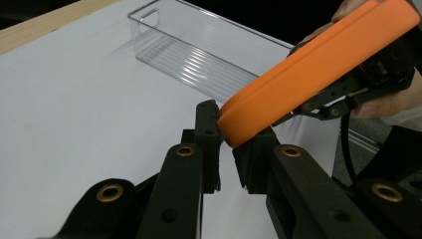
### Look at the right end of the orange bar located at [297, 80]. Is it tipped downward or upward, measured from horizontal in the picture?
Up

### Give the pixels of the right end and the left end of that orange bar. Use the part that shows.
[411, 5] and [220, 131]

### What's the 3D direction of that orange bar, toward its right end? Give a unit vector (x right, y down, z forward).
(0.81, -0.55, -0.19)

